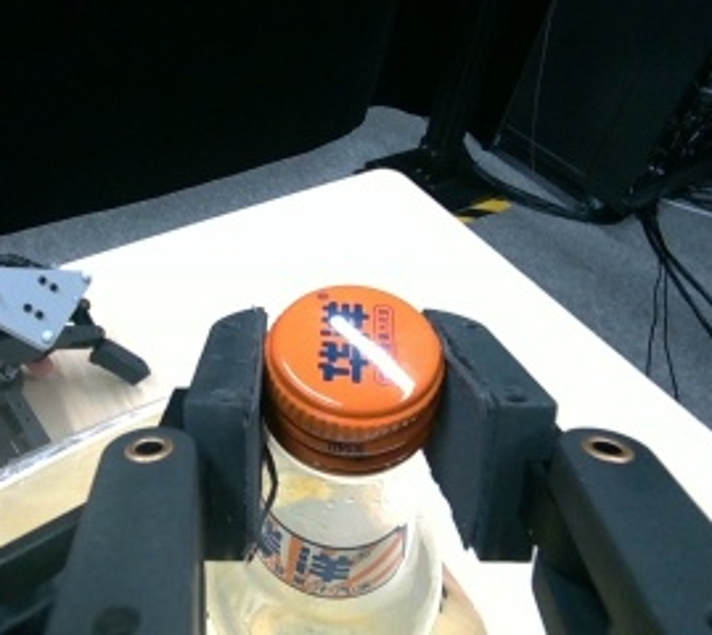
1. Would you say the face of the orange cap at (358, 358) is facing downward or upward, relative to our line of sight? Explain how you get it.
Normal (right, down, forward): (0.09, -0.70, -0.71)
Result: up
